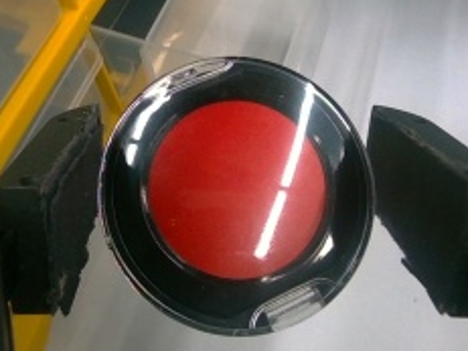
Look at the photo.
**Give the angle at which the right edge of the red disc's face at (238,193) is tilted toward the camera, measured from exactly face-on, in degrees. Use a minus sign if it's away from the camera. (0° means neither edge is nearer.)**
-4

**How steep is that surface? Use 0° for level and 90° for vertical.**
12°

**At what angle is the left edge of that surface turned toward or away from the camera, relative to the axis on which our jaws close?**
away by 1°

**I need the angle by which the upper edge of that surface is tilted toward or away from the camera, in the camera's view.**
away by 7°

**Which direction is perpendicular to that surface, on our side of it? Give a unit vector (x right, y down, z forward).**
(0.06, -0.17, -0.98)

